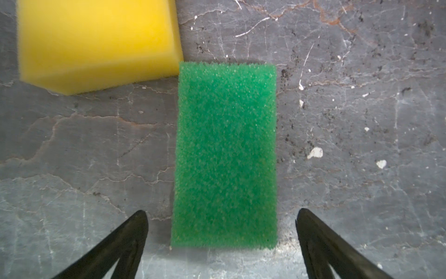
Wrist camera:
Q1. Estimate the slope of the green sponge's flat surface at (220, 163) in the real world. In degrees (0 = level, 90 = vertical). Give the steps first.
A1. Normal (right, down, forward): (0.02, -0.03, -1.00)
Up: (0.00, -0.04, -1.00)
Result: 2°.

